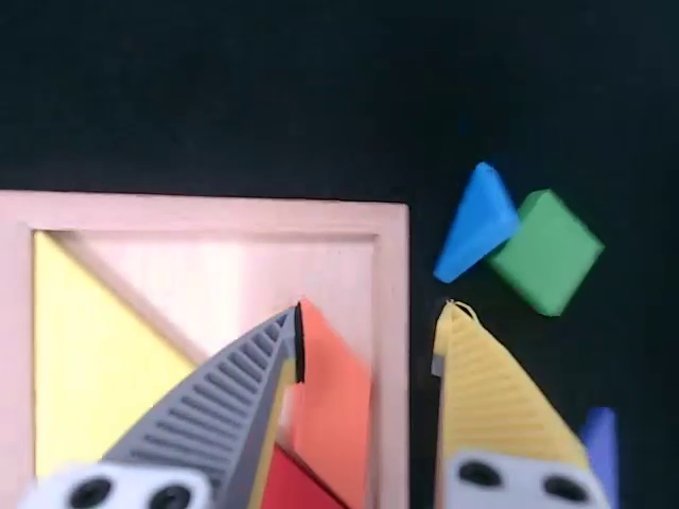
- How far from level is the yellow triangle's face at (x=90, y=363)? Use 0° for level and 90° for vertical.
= 1°
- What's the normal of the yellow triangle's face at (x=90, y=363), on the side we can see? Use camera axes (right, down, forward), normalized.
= [0.29, 0.03, -0.96]
